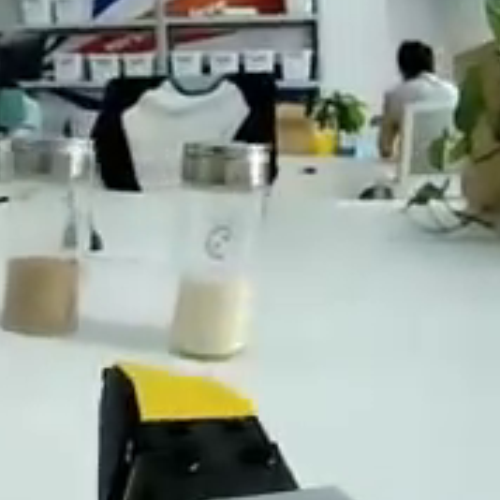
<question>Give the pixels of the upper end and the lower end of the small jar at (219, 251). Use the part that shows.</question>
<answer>(226, 143) and (204, 357)</answer>
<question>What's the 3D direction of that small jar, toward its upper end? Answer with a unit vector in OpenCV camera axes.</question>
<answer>x=0.08, y=-0.98, z=-0.18</answer>
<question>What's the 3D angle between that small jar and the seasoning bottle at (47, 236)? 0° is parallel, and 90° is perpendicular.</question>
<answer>1°</answer>
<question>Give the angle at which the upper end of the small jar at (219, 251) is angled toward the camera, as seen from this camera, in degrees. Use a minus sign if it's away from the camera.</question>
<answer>11</answer>
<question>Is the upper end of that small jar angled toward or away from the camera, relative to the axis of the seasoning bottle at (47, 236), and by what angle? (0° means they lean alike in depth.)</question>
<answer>1° toward</answer>
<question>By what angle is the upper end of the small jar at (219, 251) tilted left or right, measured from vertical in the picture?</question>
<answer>6° right</answer>
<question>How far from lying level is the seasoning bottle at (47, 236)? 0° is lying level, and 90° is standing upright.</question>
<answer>89°</answer>
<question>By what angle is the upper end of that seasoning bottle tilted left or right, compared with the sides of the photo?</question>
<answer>4° right</answer>
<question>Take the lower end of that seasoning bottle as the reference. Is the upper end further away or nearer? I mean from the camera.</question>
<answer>nearer</answer>
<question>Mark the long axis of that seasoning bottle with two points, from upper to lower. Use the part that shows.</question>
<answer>(53, 138) and (38, 333)</answer>
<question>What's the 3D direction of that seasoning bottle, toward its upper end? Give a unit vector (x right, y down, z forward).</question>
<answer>x=0.09, y=-0.98, z=-0.17</answer>
